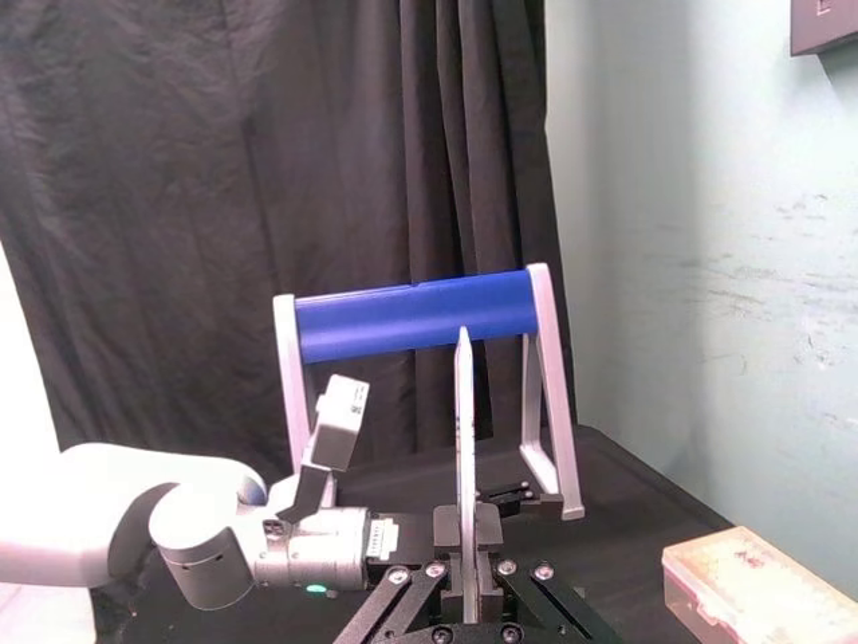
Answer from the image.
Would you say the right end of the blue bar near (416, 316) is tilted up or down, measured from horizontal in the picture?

Up

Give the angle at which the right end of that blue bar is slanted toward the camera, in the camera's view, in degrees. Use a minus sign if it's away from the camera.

-5

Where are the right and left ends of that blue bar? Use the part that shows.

(533, 297) and (298, 336)

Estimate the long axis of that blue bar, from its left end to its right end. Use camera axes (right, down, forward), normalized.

x=0.98, y=-0.17, z=0.11

